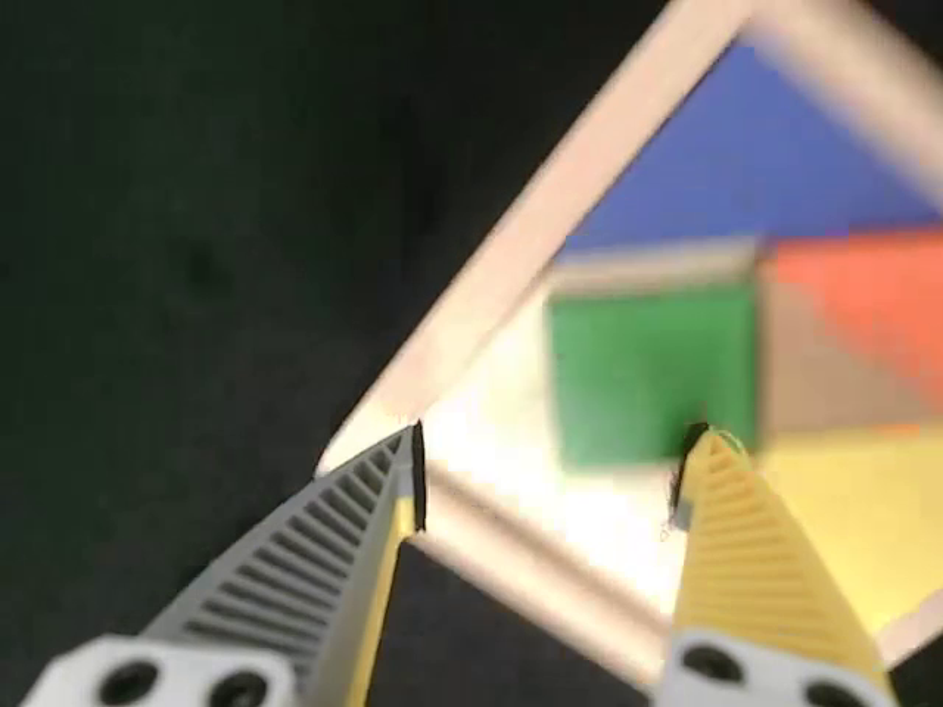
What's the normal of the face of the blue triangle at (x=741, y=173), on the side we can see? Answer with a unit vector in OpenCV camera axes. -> [-0.04, 0.42, -0.91]
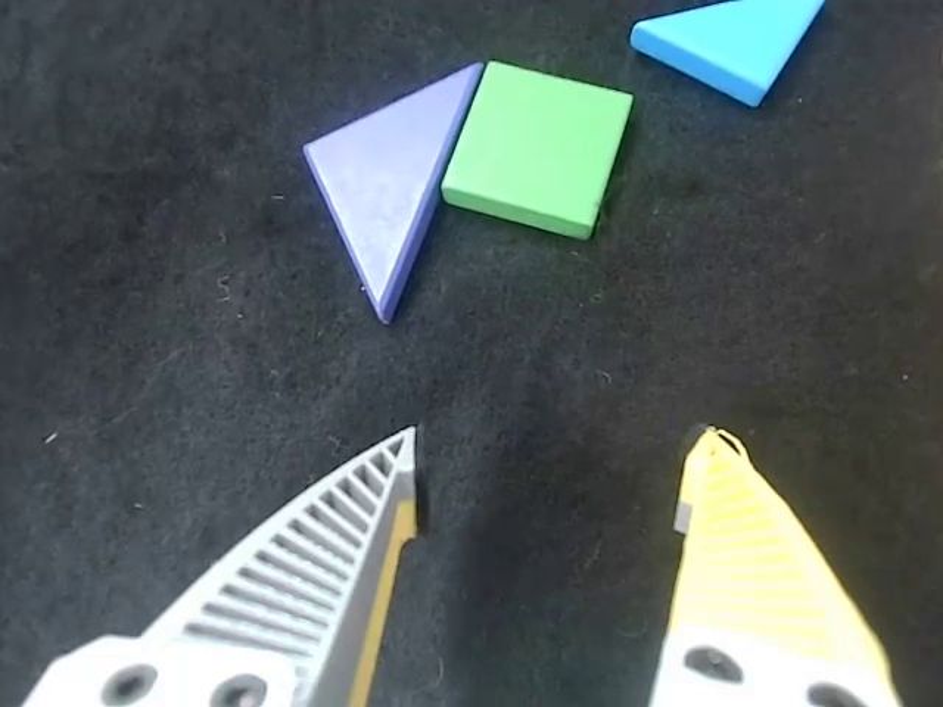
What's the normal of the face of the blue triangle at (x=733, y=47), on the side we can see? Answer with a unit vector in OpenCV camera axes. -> [-0.04, -0.21, -0.98]
